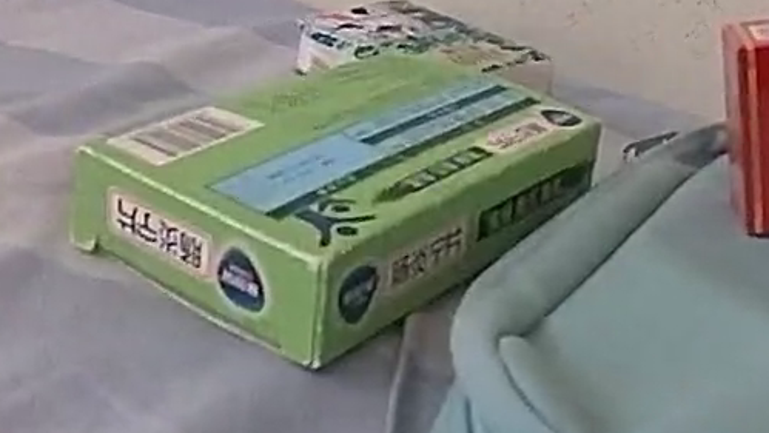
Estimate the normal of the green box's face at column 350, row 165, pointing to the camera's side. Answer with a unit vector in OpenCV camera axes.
[0.11, -0.89, -0.45]
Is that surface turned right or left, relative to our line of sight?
right
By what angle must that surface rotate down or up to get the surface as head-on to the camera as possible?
turn it 66 degrees down
